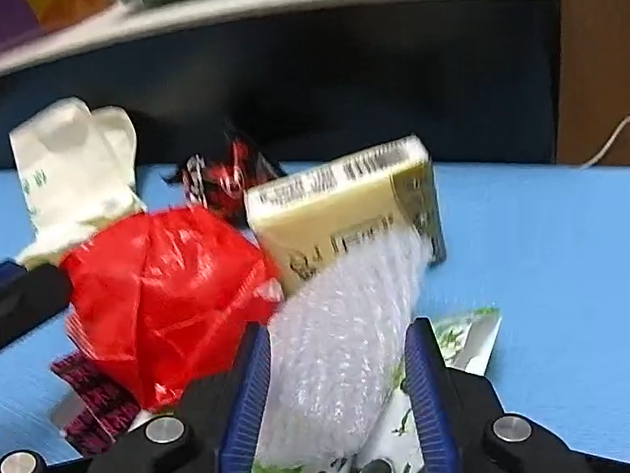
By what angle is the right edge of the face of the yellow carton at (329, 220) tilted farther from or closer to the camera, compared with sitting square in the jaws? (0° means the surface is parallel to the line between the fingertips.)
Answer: Farther from the camera by 8 degrees.
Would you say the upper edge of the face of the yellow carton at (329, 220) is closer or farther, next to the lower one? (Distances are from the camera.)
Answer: Closer.
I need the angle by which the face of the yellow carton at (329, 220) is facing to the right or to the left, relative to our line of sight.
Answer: To the right by 8 degrees.
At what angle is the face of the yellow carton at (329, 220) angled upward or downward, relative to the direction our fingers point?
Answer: Downward by 3 degrees.
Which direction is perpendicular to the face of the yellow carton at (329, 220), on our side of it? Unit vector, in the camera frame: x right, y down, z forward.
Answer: (0.10, 0.34, -0.94)
